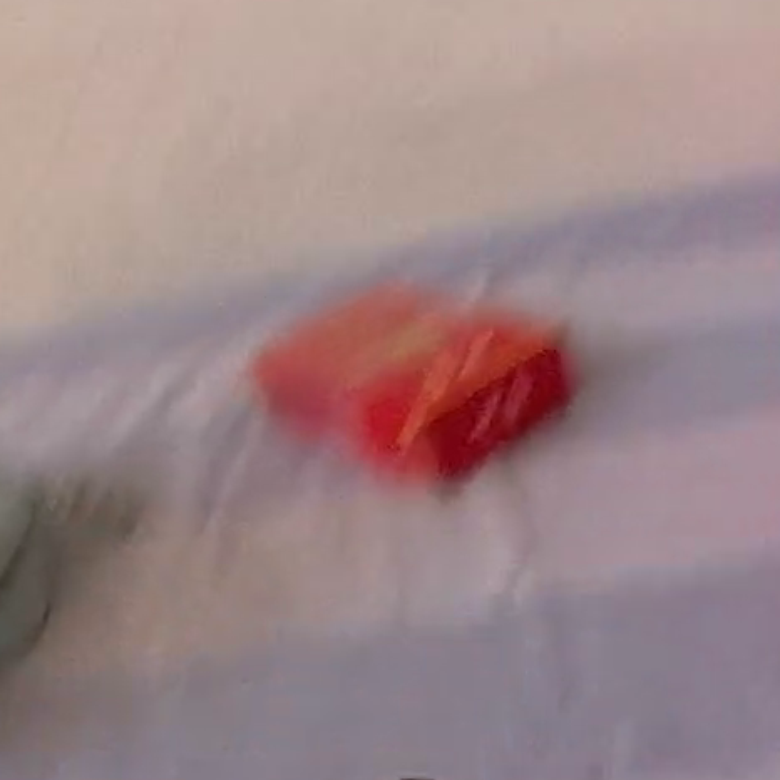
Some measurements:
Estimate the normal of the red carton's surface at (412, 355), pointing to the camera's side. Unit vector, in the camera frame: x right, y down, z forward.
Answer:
[-0.26, -0.86, -0.43]
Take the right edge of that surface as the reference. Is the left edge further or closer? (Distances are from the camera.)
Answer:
further
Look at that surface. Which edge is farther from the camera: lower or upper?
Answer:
upper
